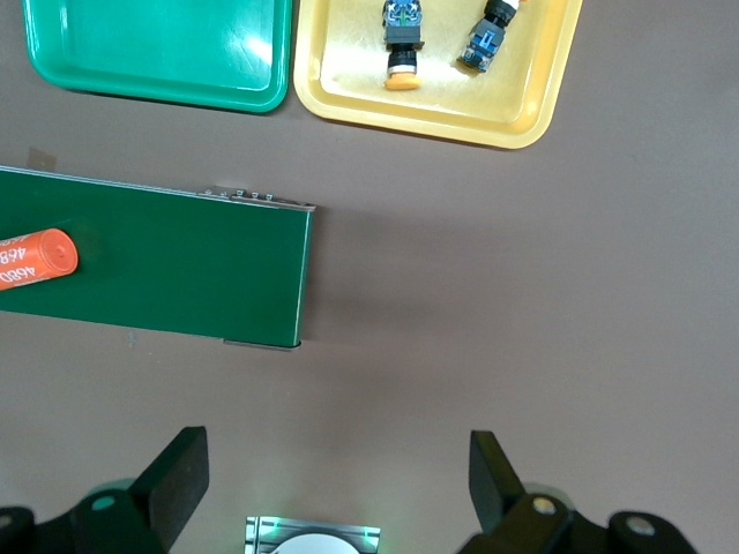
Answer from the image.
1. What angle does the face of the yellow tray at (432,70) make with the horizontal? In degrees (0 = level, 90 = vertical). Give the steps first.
Normal (right, down, forward): x=0.00, y=0.31, z=-0.95
Up: x=0.01, y=0.31, z=-0.95
Result: 0 degrees
